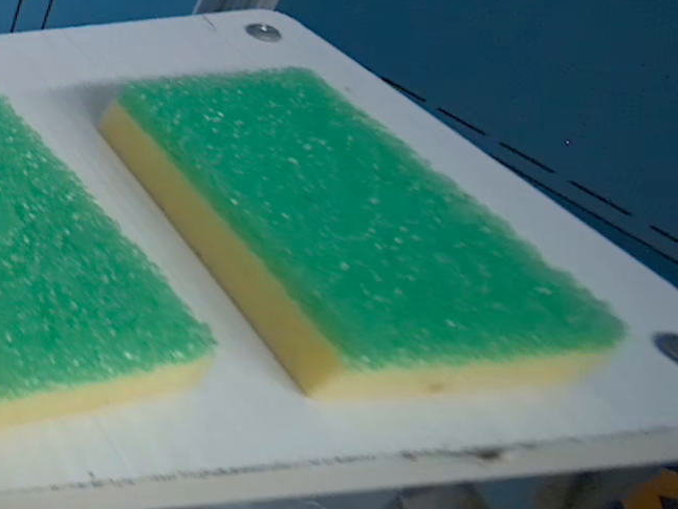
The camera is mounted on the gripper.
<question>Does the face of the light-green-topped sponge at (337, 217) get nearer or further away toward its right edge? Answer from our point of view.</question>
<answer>further away</answer>
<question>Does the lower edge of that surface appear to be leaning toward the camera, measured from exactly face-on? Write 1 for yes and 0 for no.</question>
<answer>1</answer>
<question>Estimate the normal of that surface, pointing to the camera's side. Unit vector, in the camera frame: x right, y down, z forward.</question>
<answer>[0.41, -0.70, -0.59]</answer>
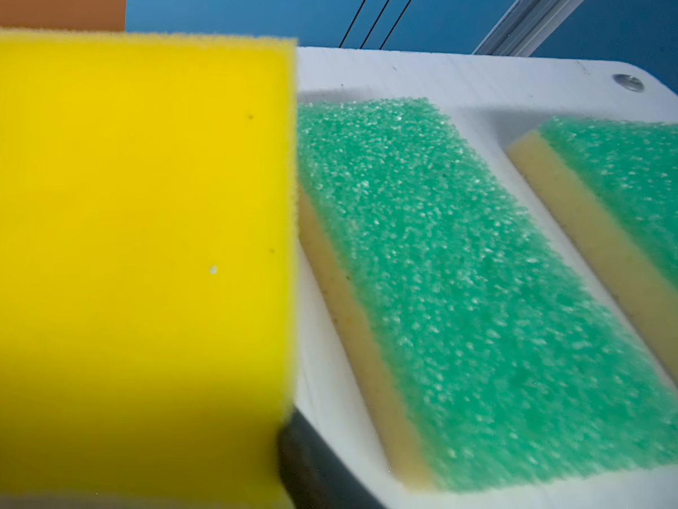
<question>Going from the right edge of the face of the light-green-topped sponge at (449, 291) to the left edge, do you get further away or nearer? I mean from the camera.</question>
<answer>nearer</answer>
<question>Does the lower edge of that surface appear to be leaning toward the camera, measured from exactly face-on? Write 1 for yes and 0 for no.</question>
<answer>1</answer>
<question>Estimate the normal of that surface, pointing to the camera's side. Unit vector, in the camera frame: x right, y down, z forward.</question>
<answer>[0.42, -0.47, -0.78]</answer>
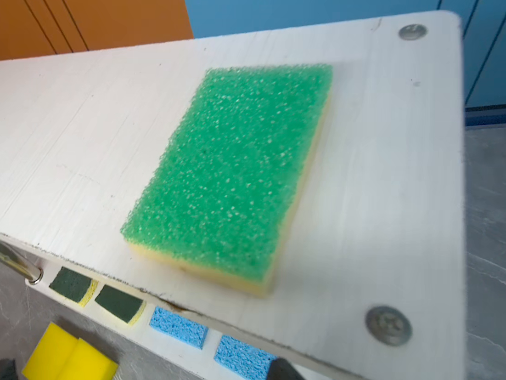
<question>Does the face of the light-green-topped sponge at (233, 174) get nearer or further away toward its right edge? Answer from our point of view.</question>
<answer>nearer</answer>
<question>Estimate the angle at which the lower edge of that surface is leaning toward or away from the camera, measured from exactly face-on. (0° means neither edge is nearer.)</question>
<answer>40 deg toward</answer>
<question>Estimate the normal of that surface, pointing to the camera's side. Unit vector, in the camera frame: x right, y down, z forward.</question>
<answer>[-0.13, -0.60, -0.79]</answer>
